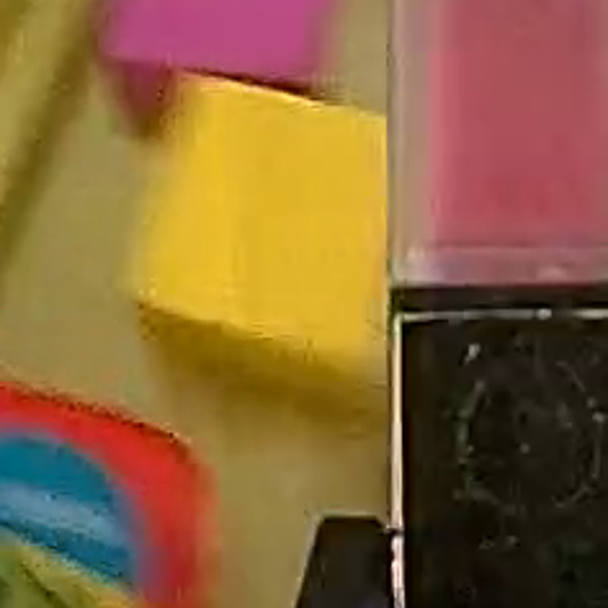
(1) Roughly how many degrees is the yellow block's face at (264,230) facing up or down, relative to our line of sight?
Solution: 13° up
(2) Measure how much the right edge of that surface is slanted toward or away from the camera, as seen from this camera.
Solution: 3° toward
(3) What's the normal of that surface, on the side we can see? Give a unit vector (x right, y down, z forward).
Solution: (-0.03, -0.19, -0.98)
